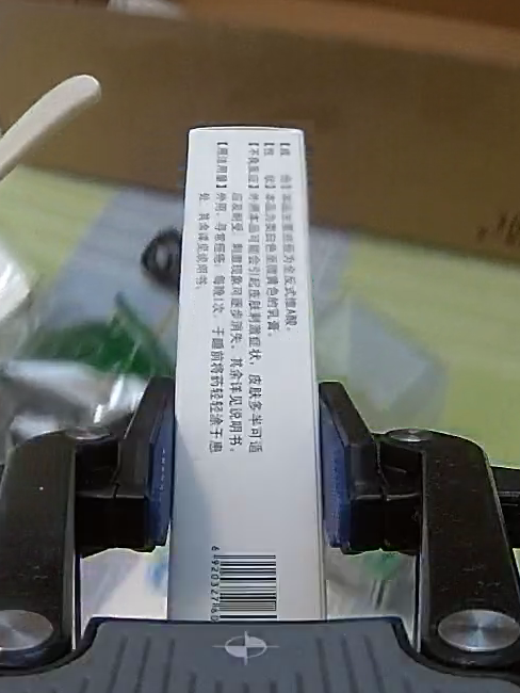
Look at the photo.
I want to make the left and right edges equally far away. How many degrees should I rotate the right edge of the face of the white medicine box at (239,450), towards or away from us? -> Turn it 2 degrees away from us.
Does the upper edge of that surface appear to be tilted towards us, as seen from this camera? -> No.
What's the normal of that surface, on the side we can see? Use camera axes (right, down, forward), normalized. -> (-0.01, -0.40, -0.92)
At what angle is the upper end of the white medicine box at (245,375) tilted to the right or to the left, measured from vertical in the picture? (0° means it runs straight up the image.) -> 2 degrees to the right.
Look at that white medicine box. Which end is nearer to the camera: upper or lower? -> The lower end.
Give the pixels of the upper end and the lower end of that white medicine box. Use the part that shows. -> (252,127) and (238,621)
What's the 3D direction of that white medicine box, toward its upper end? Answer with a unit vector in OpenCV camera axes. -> (0.02, -0.91, 0.41)
